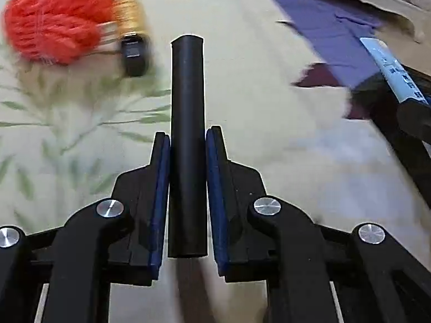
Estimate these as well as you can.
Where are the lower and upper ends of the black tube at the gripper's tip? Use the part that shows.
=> (187,258) and (188,34)
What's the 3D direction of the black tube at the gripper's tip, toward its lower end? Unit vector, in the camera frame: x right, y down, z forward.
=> x=0.04, y=0.93, z=-0.36
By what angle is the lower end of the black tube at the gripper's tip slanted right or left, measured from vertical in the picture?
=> 0 deg
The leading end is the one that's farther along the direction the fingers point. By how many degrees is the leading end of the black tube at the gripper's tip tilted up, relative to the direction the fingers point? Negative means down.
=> 36
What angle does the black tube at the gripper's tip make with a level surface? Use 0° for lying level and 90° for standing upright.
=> 9 deg
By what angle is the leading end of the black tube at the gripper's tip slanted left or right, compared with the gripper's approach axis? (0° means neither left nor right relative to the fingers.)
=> 1 deg right
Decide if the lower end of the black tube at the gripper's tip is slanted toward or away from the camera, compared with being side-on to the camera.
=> Toward the camera
